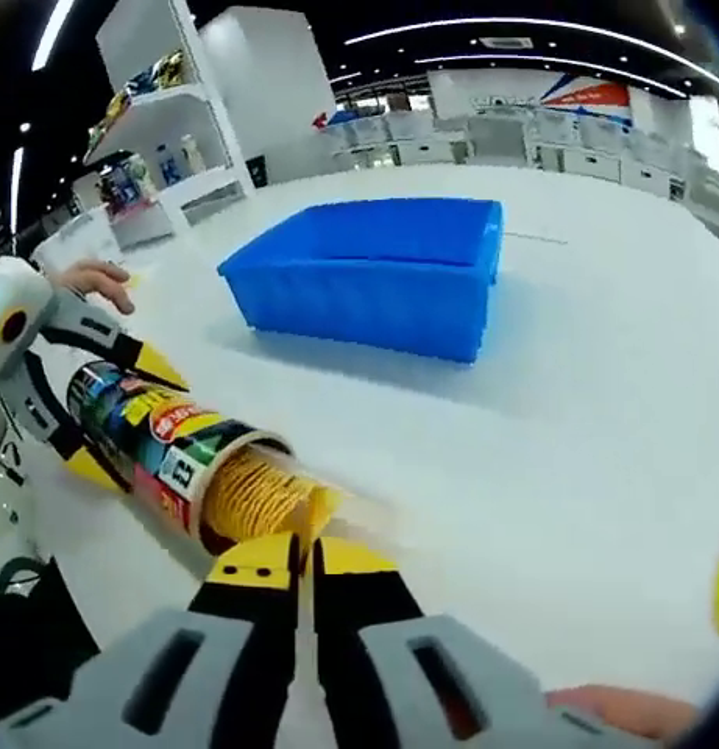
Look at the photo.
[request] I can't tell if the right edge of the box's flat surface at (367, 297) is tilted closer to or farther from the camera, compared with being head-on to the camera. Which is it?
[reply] closer to the camera
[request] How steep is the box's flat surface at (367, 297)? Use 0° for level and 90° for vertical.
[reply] 85°
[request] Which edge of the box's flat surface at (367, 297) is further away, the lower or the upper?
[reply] the lower edge
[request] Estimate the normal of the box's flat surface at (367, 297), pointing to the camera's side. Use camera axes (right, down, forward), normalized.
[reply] [-0.41, 0.73, -0.55]
